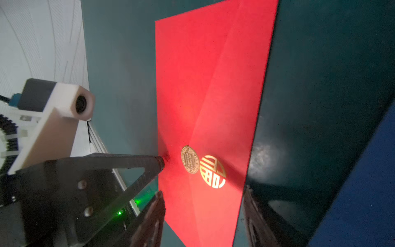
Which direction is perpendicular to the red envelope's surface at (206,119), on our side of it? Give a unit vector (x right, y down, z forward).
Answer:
[-0.67, 0.19, -0.72]
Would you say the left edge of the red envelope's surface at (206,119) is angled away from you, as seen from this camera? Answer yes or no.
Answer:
Yes.
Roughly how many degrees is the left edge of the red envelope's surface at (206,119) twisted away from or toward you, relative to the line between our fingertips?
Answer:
41 degrees away.
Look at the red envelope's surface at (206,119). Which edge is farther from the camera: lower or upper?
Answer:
Lower.
